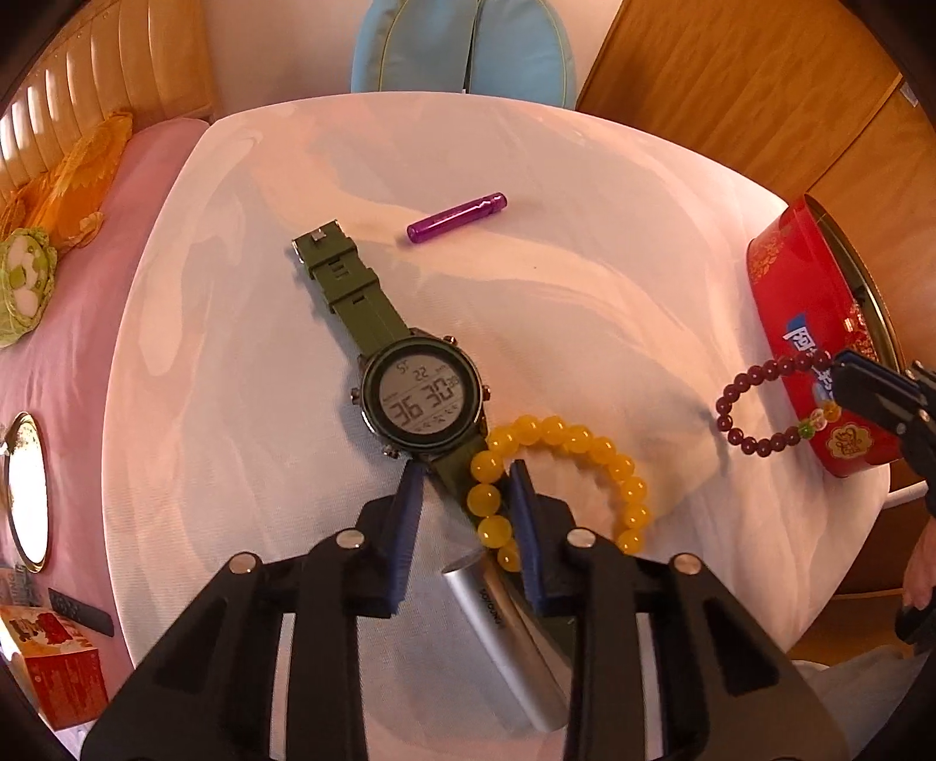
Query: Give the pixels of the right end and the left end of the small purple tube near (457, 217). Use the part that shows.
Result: (507, 199) and (407, 238)
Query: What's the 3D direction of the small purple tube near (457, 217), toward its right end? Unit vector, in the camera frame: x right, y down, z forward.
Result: x=0.79, y=-0.52, z=0.32
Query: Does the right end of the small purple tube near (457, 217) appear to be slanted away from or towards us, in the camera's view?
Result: Away
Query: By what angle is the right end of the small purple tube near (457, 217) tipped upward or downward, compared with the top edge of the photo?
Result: 22° up
